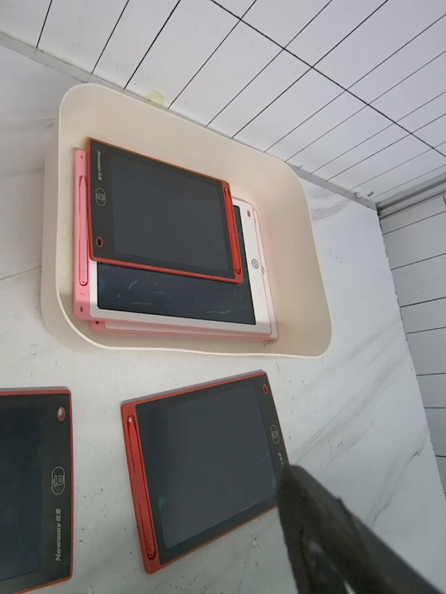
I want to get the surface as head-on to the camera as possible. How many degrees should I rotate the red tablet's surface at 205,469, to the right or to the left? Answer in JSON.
{"turn": "left", "degrees": 42}
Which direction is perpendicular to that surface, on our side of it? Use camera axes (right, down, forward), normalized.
(0.71, -0.26, -0.66)
